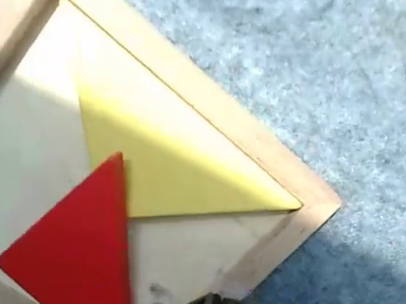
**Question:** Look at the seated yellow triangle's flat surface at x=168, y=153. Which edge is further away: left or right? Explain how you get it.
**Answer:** Normal (right, down, forward): x=-0.13, y=0.10, z=-0.99
Result: Left.

